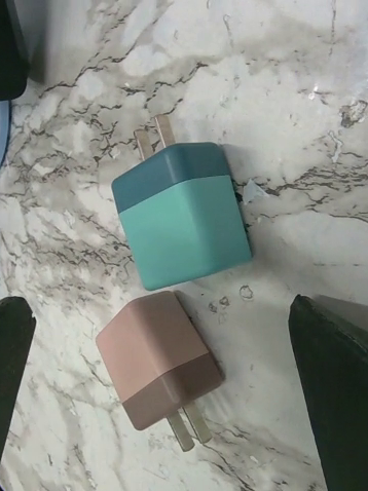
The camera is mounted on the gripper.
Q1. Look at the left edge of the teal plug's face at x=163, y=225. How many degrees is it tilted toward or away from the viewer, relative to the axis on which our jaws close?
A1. away by 41 deg

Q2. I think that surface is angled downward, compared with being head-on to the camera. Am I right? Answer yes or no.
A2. yes

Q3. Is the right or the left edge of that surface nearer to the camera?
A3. right

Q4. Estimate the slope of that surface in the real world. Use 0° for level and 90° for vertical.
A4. 4 deg

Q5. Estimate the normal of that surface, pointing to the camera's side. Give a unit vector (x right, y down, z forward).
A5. (-0.65, 0.20, -0.74)

